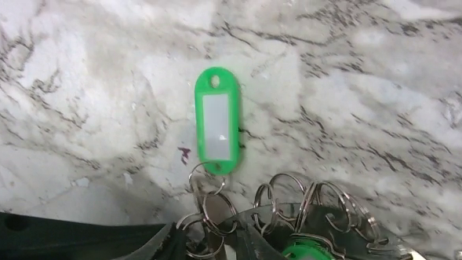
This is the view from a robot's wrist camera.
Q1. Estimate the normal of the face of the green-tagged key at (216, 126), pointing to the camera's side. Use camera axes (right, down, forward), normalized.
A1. (-0.44, 0.13, -0.89)

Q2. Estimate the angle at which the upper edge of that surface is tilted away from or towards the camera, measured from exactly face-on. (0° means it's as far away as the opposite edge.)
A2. 8° towards the camera

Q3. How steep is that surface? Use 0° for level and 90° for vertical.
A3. 2°

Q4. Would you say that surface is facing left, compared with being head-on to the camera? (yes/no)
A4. yes

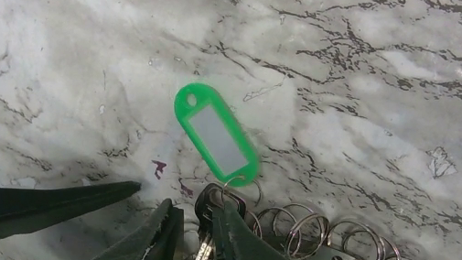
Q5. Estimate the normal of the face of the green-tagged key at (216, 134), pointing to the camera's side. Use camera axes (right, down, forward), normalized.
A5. (-0.27, 0.25, -0.93)

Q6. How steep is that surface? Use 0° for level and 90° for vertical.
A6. 1°

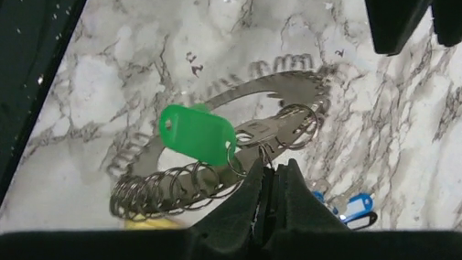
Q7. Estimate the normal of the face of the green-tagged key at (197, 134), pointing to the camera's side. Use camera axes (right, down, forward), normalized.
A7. (-0.60, 0.02, -0.80)

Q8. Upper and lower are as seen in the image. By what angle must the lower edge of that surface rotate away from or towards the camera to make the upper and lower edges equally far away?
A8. turn it 2° towards the camera

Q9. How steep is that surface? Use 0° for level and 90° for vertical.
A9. 51°

